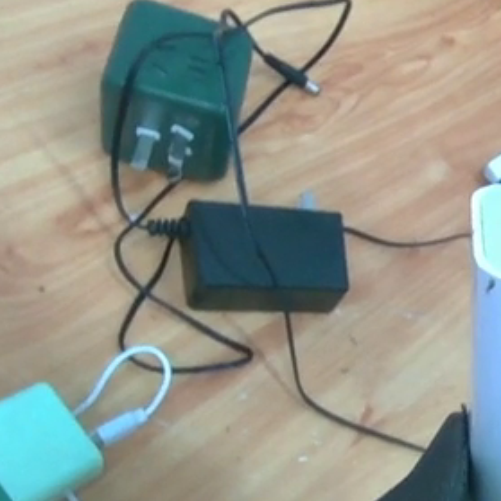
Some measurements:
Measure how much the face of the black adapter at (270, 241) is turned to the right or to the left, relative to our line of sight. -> to the right by 16 degrees
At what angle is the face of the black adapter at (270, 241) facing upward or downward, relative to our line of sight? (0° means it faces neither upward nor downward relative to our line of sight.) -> upward by 28 degrees
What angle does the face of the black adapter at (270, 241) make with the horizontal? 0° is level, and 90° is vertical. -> 3 degrees
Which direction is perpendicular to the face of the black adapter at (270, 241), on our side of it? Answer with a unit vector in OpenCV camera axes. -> x=0.23, y=-0.44, z=-0.87
